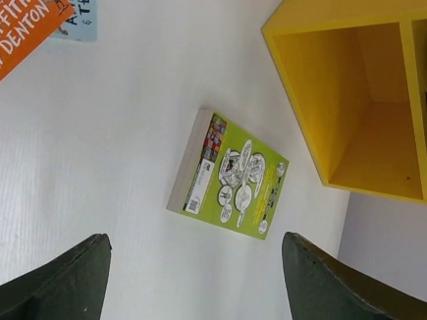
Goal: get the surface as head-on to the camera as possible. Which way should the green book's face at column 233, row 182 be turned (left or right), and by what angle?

Turn it left by 51 degrees.

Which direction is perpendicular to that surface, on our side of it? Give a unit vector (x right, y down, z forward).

(0.73, 0.14, -0.67)

